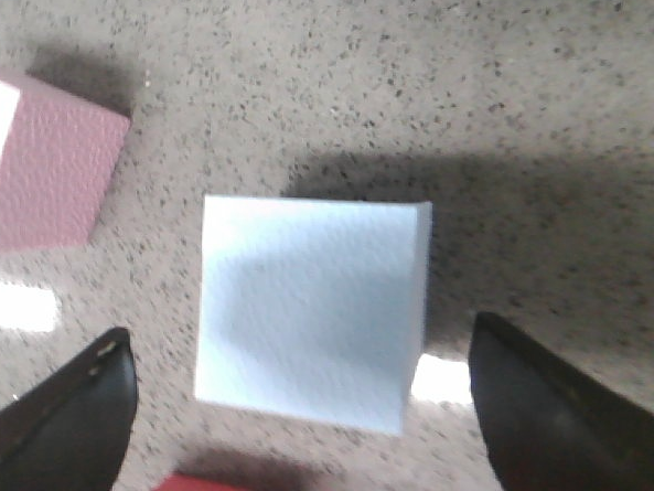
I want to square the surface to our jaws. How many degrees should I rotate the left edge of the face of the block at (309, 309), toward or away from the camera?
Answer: Turn it toward the camera by 16°.
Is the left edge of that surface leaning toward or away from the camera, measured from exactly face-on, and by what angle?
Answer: Away from the camera by 16°.
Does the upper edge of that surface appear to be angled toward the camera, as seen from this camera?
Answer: Yes.
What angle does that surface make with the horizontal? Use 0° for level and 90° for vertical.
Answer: 1°.
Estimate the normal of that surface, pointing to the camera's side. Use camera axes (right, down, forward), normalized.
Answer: x=-0.25, y=0.08, z=-0.97
